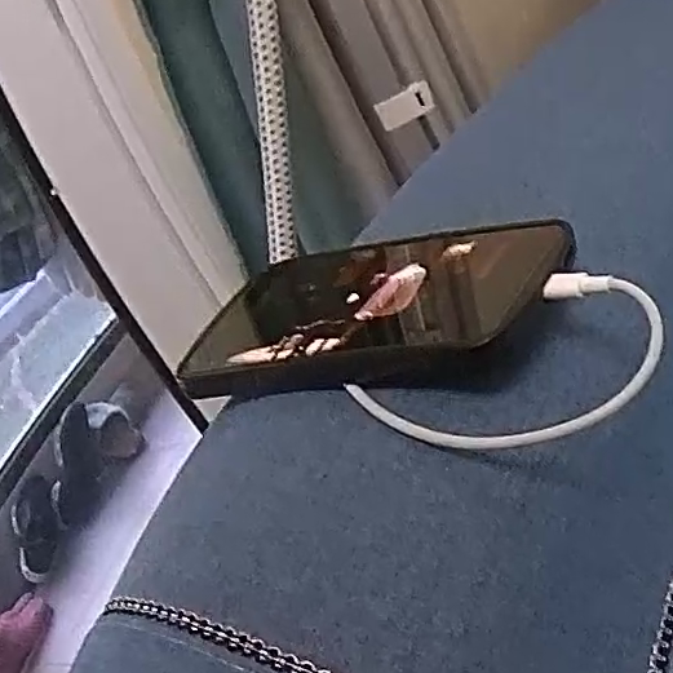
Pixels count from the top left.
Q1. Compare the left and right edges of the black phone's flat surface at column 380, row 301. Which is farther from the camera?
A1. Left

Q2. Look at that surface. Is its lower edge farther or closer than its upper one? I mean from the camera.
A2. Closer

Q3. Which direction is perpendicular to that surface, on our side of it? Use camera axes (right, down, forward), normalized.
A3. x=-0.42, y=-0.79, z=-0.44

